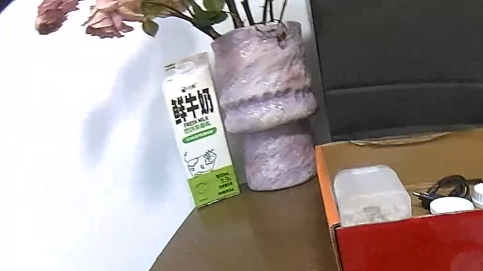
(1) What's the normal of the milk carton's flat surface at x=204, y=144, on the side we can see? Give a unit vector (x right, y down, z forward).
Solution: (0.02, 0.09, -1.00)
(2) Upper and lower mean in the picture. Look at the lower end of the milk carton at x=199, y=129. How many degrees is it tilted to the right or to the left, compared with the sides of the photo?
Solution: To the right by 15°
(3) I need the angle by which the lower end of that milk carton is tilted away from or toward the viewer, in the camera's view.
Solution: Away from the viewer by 2°
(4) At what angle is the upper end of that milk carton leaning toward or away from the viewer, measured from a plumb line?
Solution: Away from the viewer by 2°
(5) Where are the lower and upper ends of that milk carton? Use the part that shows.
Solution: x=220, y=200 and x=182, y=59
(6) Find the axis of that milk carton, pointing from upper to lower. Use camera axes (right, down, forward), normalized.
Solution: (0.27, 0.96, 0.09)
